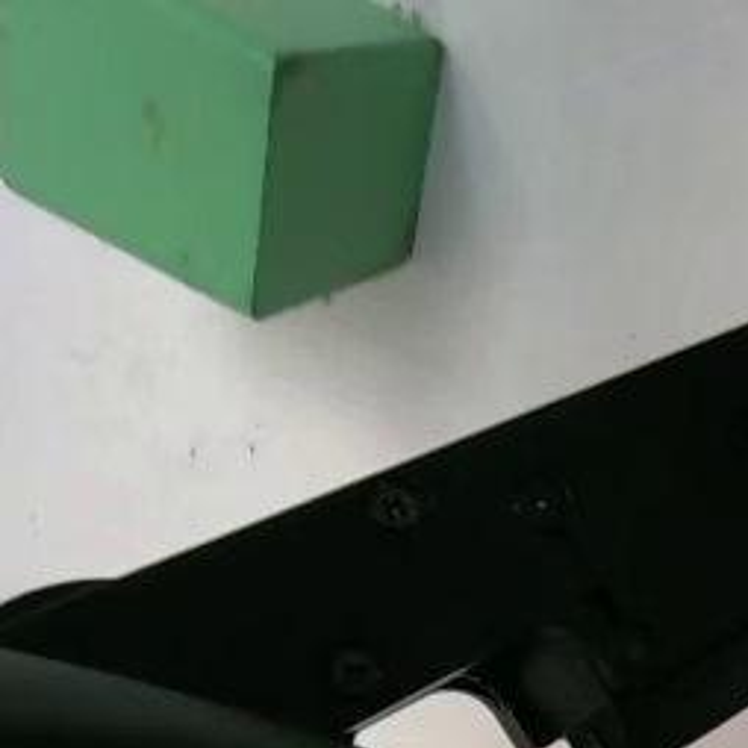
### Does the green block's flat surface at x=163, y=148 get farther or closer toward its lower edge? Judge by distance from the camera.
Farther

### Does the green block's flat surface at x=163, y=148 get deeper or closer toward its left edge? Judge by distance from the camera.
Deeper

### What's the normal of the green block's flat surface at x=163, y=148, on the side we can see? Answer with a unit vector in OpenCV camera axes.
(-0.51, 0.37, -0.78)

